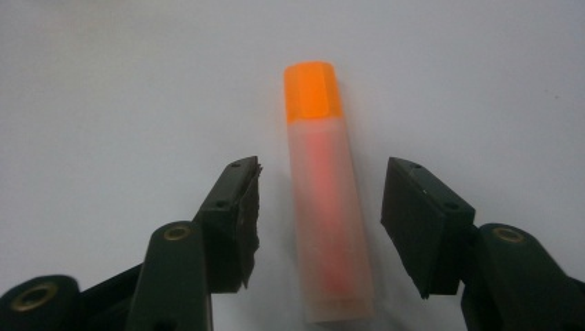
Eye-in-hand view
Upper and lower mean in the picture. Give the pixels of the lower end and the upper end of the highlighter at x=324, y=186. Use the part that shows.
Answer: x=342, y=320 and x=307, y=62
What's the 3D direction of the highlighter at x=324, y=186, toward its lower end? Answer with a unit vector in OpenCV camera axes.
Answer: [0.08, 0.91, -0.42]
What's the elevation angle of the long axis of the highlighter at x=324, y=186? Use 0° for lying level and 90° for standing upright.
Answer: 2°
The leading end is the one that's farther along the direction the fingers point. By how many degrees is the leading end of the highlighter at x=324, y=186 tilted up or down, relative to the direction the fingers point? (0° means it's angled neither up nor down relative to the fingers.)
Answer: up by 47°
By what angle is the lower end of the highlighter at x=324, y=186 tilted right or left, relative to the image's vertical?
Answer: right by 8°
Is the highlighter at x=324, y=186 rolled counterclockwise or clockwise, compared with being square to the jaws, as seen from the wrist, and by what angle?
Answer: counterclockwise by 6°
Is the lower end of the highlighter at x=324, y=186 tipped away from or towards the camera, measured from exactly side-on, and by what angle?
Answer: towards the camera by 24°
